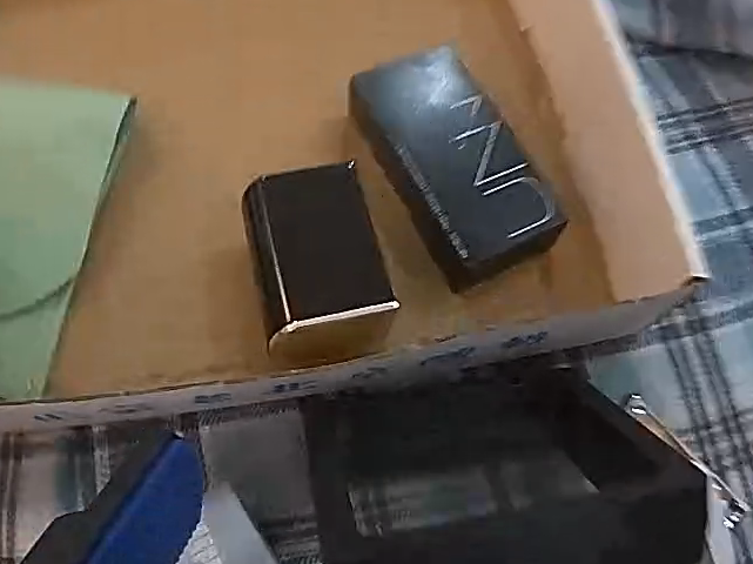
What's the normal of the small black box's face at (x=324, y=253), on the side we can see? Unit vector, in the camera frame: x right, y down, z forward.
(0.04, -0.40, -0.91)
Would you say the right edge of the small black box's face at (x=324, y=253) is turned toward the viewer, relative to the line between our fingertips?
no
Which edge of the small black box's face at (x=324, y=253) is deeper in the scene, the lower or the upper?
upper
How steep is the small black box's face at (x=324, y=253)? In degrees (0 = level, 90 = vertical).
2°
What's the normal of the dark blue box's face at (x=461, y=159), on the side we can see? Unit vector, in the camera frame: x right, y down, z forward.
(0.06, -0.39, -0.92)
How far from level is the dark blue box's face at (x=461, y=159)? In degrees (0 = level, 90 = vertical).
1°
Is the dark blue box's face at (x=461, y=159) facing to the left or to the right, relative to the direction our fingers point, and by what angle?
right by 14°
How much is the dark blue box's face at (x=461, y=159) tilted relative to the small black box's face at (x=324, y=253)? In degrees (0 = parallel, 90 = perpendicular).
1°
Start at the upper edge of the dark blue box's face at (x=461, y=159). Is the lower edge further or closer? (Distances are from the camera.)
closer
